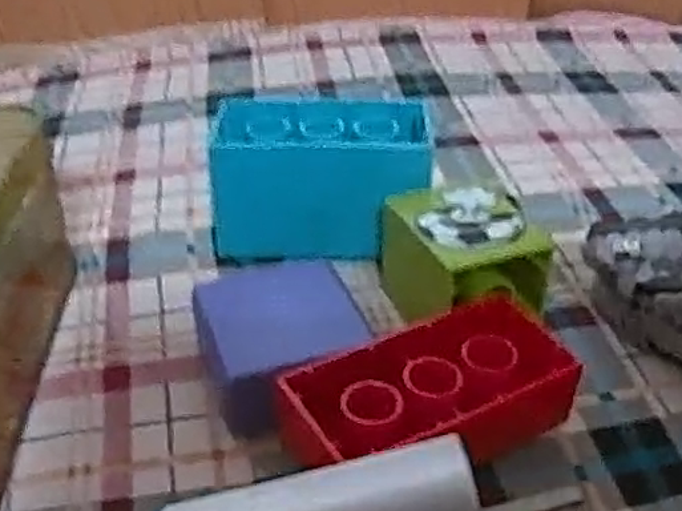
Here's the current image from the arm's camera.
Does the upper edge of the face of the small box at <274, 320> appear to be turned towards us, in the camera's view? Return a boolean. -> False
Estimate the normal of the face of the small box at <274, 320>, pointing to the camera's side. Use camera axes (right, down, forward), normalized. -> x=0.00, y=-0.82, z=-0.58
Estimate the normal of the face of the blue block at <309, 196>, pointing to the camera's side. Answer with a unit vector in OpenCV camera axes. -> x=0.02, y=0.56, z=-0.83
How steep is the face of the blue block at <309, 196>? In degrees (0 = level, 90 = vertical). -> 89 deg
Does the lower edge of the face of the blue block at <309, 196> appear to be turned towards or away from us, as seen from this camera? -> Away from us
